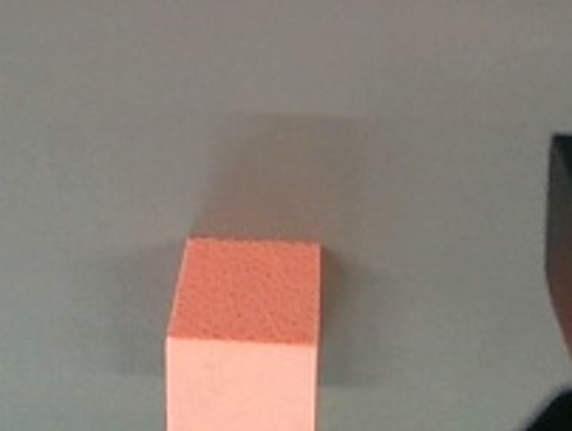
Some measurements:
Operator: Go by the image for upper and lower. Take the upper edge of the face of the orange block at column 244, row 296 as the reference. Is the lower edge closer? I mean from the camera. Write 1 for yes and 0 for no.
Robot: 1
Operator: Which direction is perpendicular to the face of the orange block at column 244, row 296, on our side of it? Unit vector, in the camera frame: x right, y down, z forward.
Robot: x=0.03, y=-0.76, z=-0.64
